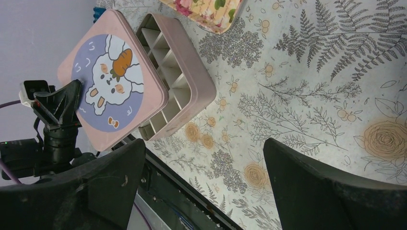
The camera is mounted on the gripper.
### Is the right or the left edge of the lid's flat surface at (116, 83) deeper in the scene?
left

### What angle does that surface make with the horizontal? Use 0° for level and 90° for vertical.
18 degrees

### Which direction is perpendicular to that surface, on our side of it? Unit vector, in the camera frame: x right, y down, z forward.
[-0.41, 0.11, -0.90]

